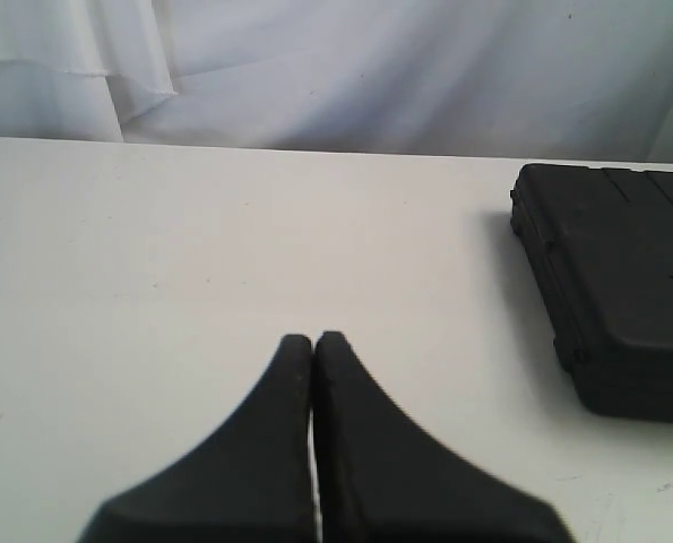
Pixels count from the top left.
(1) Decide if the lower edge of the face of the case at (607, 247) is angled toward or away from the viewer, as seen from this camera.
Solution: Toward
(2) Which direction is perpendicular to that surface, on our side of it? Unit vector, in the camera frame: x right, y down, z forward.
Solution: (0.05, -0.81, -0.58)
